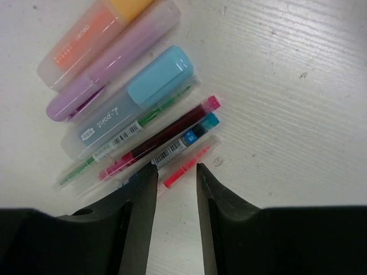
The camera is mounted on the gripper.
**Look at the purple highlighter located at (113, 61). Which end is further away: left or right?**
The left end

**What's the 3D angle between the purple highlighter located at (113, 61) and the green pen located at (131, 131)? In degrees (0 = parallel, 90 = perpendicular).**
3°

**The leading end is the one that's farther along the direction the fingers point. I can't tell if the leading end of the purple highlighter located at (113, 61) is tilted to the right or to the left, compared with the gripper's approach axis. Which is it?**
To the right

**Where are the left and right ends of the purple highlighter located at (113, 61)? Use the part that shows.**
(54, 121) and (173, 2)

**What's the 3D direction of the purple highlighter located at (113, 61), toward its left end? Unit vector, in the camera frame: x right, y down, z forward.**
(-0.76, 0.58, 0.28)

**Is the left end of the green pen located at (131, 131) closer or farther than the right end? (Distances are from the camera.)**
Farther

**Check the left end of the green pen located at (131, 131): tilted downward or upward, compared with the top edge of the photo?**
Downward

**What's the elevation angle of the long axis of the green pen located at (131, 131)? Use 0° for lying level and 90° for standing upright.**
1°

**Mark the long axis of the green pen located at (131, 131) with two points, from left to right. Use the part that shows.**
(56, 187) and (199, 81)

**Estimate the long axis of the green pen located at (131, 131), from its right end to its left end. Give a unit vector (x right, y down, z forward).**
(-0.80, 0.54, 0.28)

